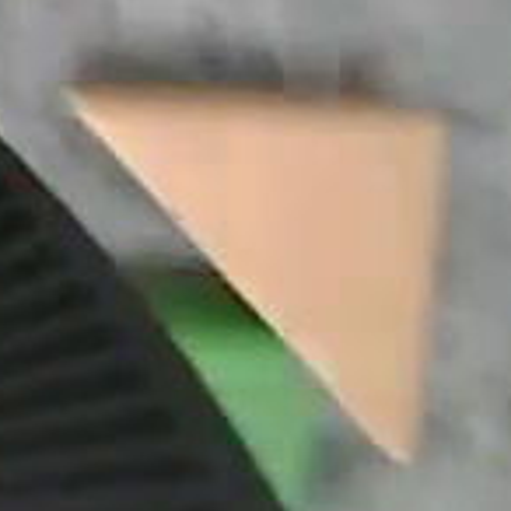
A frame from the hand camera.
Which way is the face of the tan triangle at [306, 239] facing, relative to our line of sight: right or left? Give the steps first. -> Normal (right, down, forward): x=0.35, y=0.56, z=-0.75
Result: right
